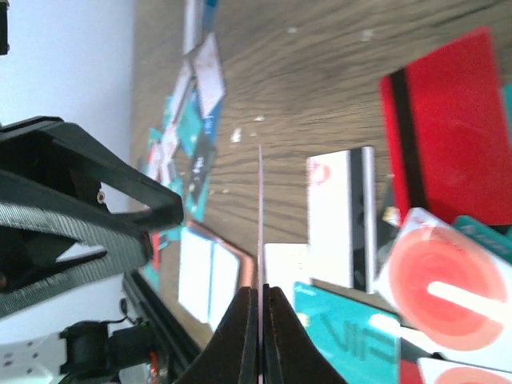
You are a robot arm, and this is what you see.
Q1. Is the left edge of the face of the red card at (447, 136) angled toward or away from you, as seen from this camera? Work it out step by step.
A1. Normal (right, down, forward): (-0.84, -0.02, -0.55)
Result: Away.

